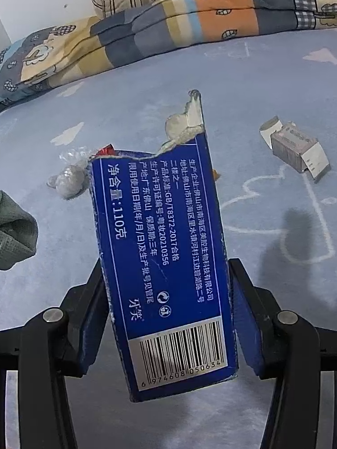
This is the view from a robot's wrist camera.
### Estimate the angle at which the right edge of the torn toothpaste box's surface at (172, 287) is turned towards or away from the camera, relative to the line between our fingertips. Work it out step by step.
Normal (right, down, forward): [0.25, -0.09, -0.96]
Line between the fingertips: [1.00, 0.00, 0.01]
Result: Away by 14°.

